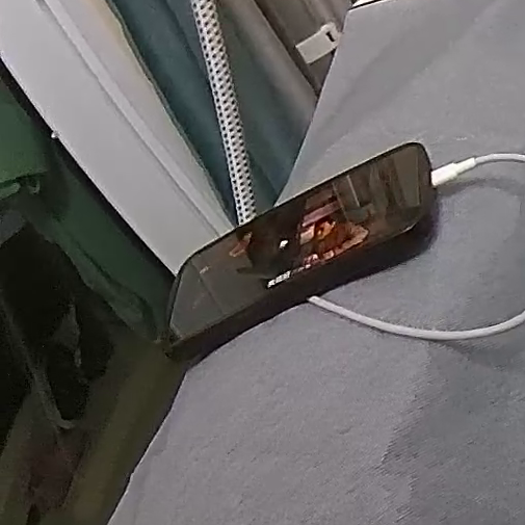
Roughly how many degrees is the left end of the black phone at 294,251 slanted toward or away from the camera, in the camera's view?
21 degrees away from the camera
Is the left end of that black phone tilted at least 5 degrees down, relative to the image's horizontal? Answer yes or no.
yes
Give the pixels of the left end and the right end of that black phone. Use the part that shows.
156,329 and 438,181
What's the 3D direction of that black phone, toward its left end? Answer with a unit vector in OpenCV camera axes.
[-0.83, 0.39, 0.39]
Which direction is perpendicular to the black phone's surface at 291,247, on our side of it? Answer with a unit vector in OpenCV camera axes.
[-0.56, -0.67, -0.49]
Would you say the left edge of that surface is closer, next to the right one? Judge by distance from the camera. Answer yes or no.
no
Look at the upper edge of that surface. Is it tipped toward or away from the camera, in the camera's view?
away from the camera
